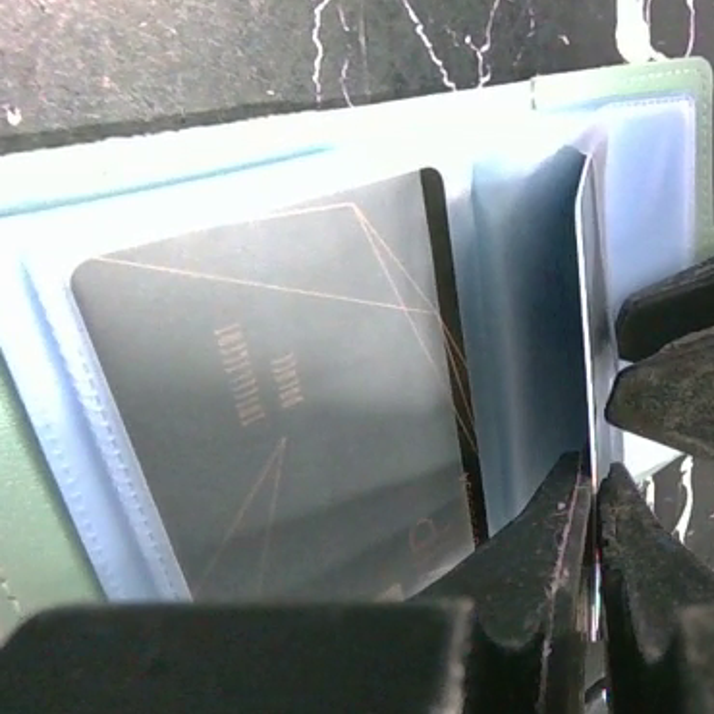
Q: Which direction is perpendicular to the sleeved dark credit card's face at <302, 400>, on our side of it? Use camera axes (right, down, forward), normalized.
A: x=0.56, y=0.25, z=-0.79
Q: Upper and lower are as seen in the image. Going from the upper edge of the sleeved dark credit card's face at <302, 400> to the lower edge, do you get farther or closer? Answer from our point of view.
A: Farther.
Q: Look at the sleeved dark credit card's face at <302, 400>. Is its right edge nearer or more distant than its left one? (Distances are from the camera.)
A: More distant.
